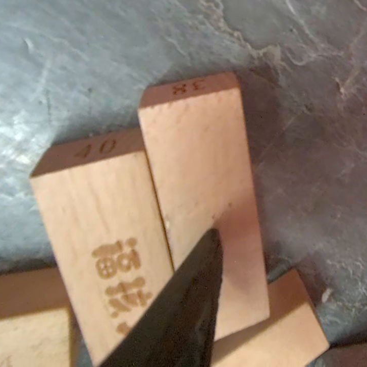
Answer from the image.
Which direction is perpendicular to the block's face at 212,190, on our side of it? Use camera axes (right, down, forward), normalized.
x=0.04, y=0.54, z=-0.84
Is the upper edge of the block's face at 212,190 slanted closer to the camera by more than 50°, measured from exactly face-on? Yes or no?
no
